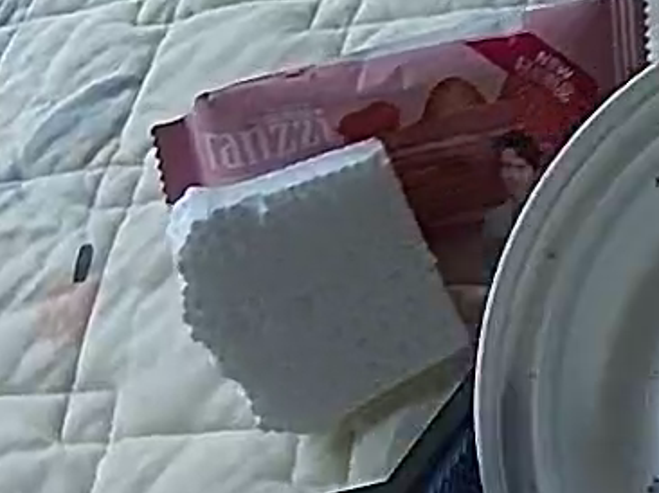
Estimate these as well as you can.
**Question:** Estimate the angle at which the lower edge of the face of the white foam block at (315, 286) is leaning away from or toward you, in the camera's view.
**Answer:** Away from me by 24°

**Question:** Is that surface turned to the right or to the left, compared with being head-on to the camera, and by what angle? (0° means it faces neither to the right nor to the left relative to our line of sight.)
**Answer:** To the right by 6°

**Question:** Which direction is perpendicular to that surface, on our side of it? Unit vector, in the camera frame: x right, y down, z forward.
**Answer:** (0.10, 0.37, -0.92)

